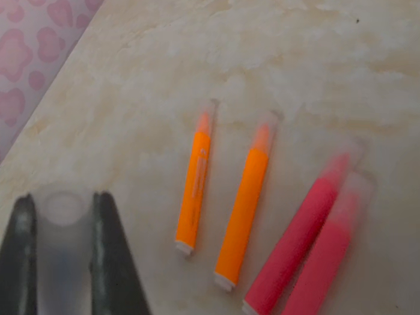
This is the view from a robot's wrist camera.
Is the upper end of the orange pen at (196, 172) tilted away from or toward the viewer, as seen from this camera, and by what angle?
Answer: 27° away
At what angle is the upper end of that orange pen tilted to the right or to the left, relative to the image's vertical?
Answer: 9° right
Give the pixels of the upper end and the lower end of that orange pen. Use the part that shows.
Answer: (208, 98) and (183, 254)
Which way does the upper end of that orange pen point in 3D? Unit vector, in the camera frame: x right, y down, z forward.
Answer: x=0.19, y=-0.86, z=0.47
